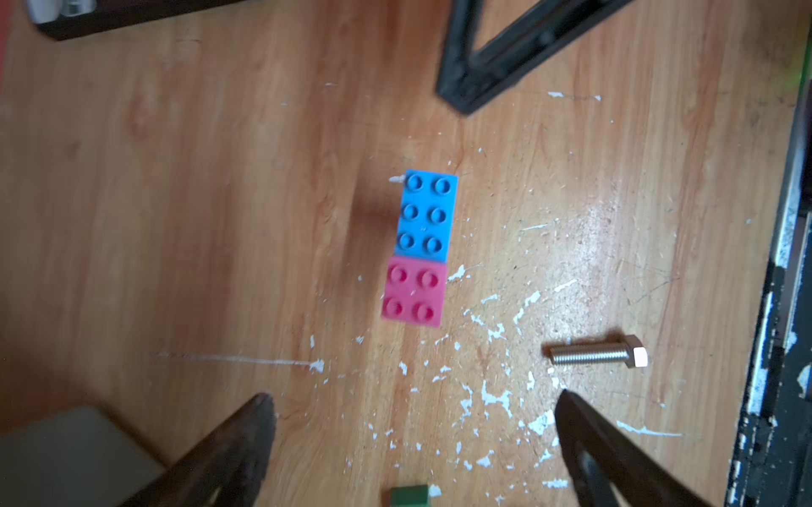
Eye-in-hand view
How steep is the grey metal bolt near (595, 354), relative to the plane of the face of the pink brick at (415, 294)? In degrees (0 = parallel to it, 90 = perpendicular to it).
7°
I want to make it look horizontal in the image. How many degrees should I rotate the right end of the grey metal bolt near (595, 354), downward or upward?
turn it down by 3°
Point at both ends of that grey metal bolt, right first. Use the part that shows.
(646, 351) and (550, 356)
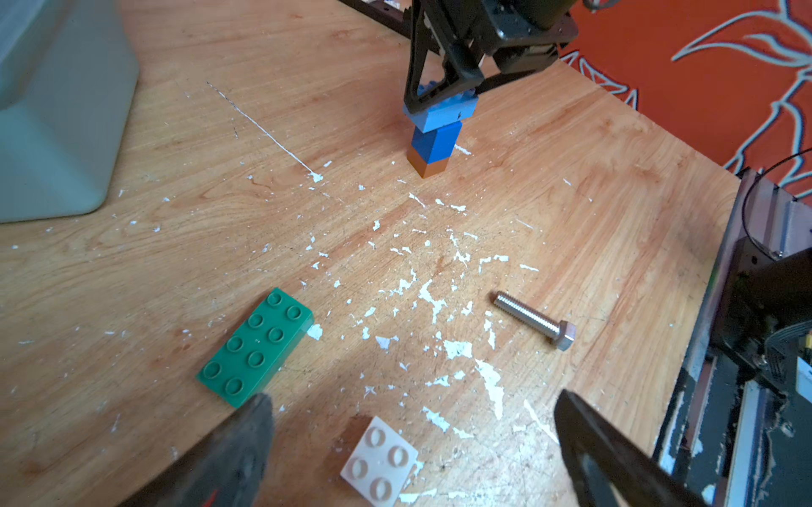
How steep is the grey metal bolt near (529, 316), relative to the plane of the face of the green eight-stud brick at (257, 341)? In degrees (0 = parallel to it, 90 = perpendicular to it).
5°
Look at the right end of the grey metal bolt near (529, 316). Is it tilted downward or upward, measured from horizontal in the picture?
down
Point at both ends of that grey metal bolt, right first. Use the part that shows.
(573, 342) and (490, 293)
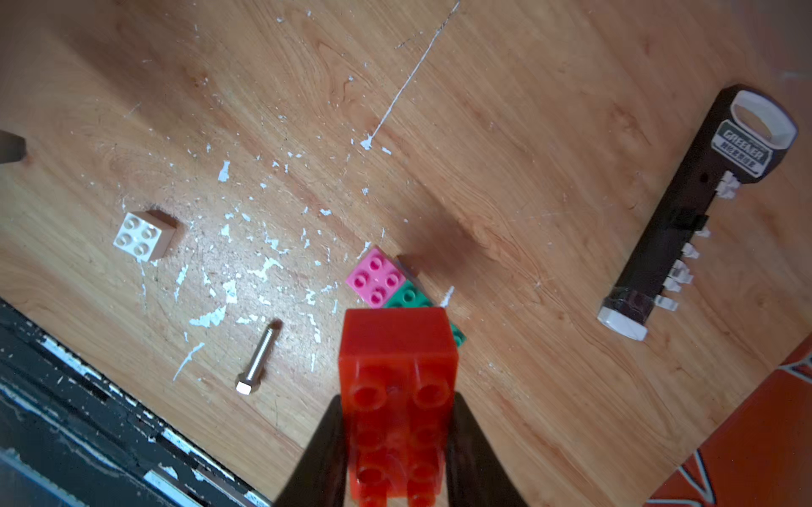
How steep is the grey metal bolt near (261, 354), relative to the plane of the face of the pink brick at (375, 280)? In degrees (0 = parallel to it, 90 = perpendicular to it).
3°
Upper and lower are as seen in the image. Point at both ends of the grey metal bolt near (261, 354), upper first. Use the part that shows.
(278, 319) and (242, 394)
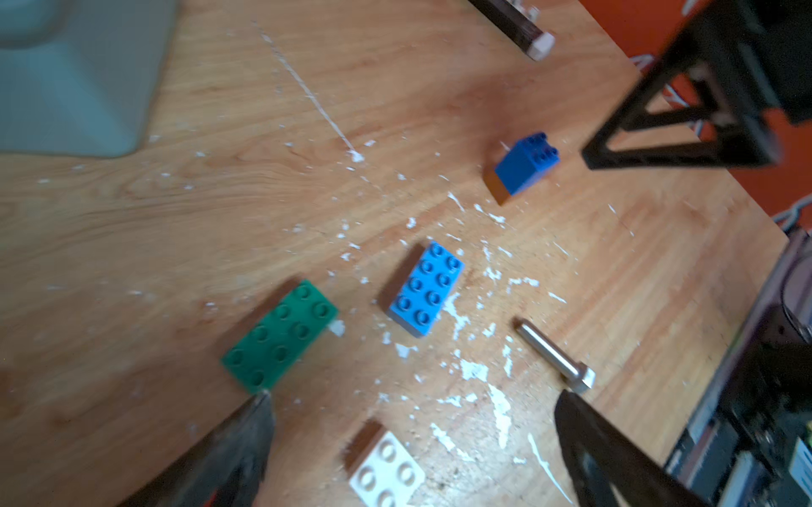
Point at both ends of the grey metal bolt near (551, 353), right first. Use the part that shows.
(590, 388) and (518, 322)
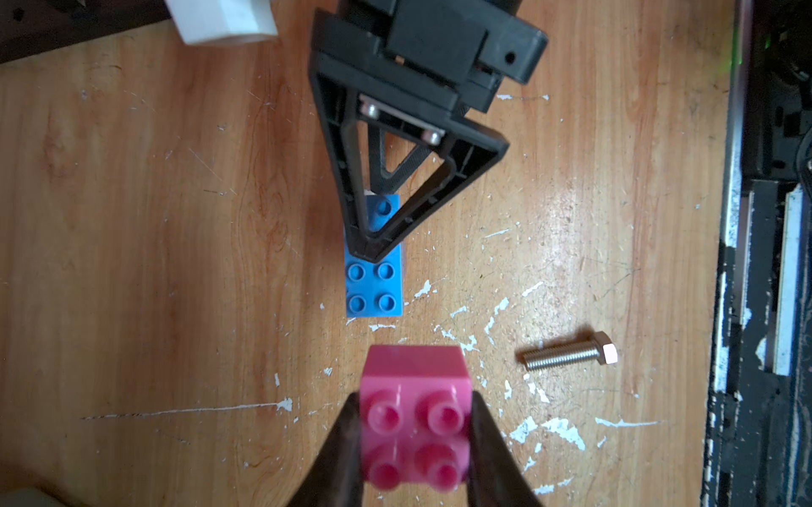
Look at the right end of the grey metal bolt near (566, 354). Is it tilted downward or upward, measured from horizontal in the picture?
up
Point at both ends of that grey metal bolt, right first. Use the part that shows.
(615, 346) and (523, 362)
